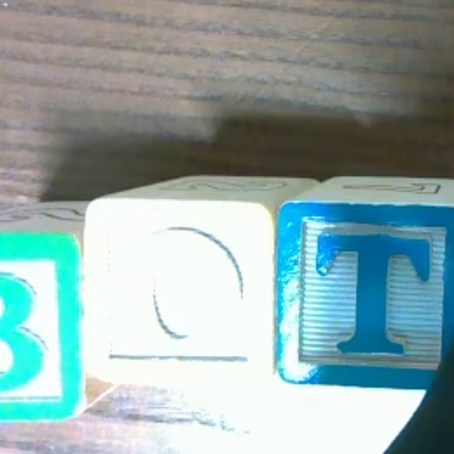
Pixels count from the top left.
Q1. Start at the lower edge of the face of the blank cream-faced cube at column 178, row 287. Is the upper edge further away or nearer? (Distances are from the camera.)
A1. Nearer.

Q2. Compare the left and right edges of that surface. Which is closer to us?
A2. The right edge.

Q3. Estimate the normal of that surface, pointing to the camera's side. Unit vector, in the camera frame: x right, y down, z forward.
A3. (-0.43, 0.17, -0.89)

